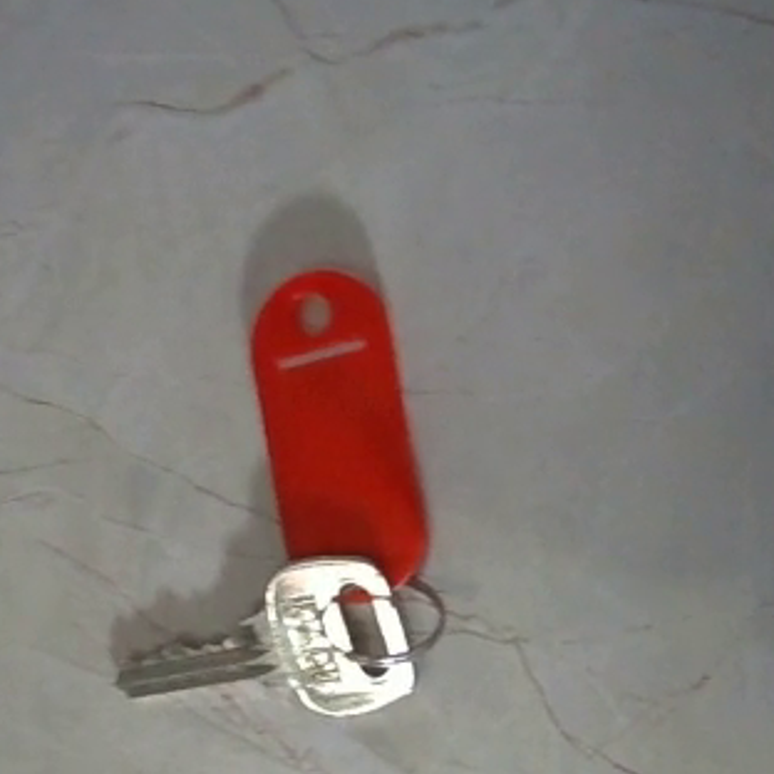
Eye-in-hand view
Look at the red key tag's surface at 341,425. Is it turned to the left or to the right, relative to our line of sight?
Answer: To the left
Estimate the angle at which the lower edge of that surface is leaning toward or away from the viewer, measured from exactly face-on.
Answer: 1° toward the viewer
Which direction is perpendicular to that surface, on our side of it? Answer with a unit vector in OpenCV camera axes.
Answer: [-0.32, -0.05, -0.95]
